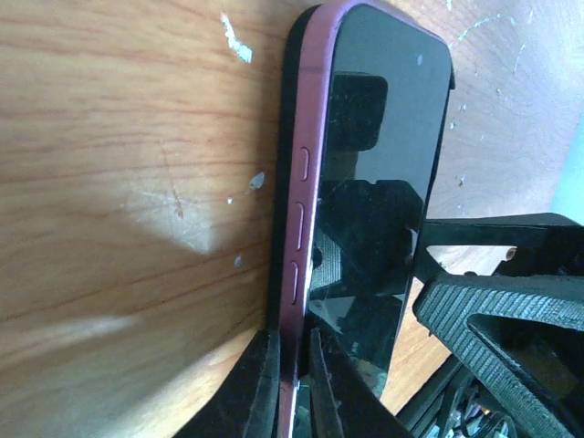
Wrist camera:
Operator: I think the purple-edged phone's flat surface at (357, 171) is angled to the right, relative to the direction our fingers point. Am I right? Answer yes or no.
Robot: Yes.
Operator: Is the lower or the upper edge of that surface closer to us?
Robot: Upper.
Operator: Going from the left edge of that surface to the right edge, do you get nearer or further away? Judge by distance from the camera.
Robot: Further away.
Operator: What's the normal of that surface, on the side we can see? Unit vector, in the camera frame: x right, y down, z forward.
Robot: x=0.70, y=0.26, z=-0.66
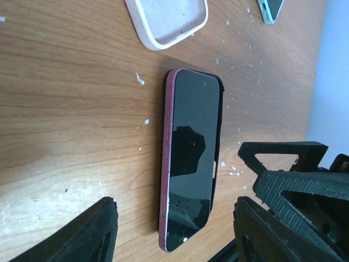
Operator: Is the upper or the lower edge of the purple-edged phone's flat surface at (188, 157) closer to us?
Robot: Upper.
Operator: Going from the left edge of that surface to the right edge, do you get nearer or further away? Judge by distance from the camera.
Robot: Further away.
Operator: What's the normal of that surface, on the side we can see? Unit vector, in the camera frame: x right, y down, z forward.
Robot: x=0.78, y=0.12, z=-0.61
